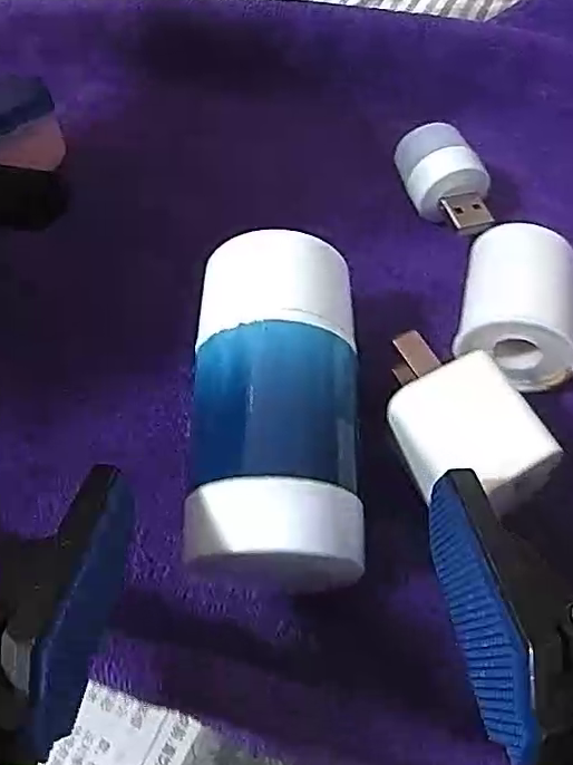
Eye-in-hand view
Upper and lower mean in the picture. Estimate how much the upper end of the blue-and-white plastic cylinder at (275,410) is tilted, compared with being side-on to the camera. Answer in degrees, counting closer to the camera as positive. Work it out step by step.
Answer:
Ends: upper (279,230); lower (271,590)
Axis, lower to upper (right, down, forward): (0.01, -0.87, 0.49)
Result: -29
